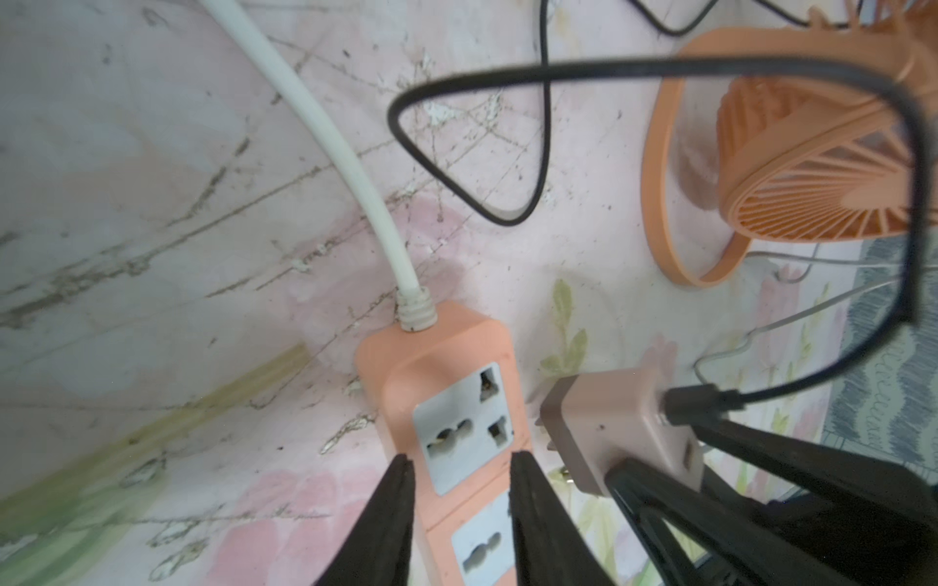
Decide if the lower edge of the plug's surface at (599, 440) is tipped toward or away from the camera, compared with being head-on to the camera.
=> away
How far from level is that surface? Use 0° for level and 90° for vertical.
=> 68 degrees
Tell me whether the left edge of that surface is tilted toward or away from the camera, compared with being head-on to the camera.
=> away
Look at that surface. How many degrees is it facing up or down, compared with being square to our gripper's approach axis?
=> 1 degree down
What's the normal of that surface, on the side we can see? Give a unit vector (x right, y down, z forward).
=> (-0.58, 0.39, -0.72)
